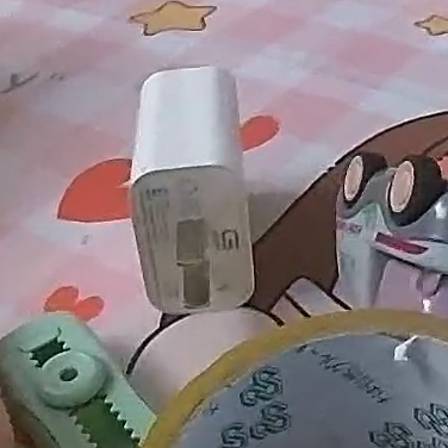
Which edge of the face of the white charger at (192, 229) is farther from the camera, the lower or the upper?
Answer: Lower.
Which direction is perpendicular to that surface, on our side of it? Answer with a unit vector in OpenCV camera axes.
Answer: (0.03, 0.55, -0.83)
